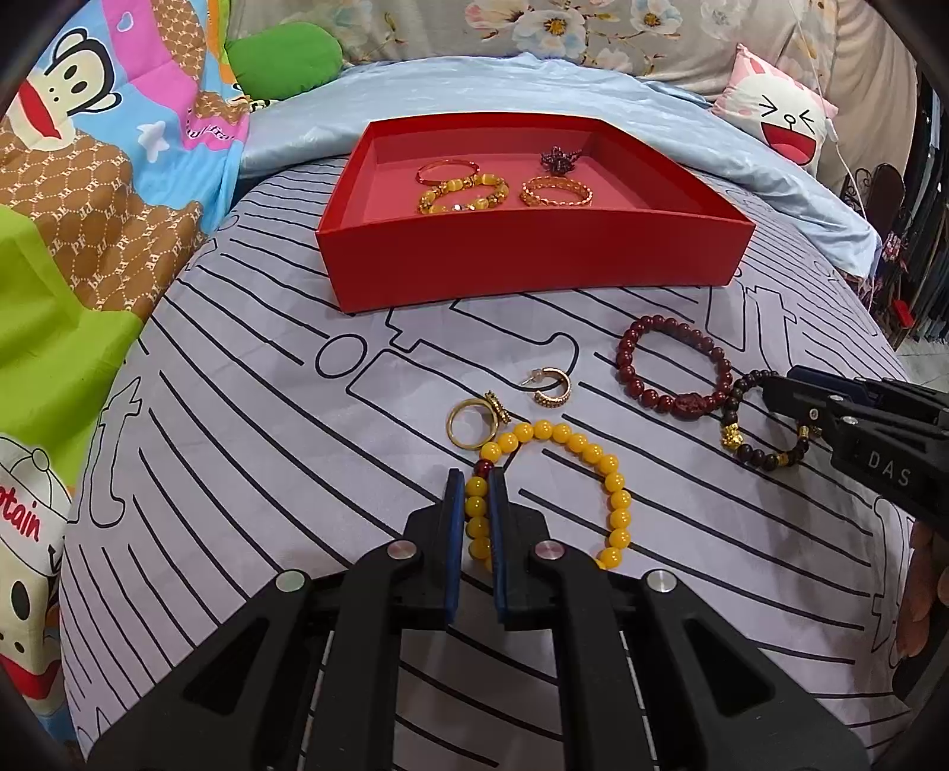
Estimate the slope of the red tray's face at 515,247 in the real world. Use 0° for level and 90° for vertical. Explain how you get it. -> Normal (right, down, forward): [0.15, 0.82, -0.55]
Up: [0.00, -0.57, -0.82]
Result: 89 deg
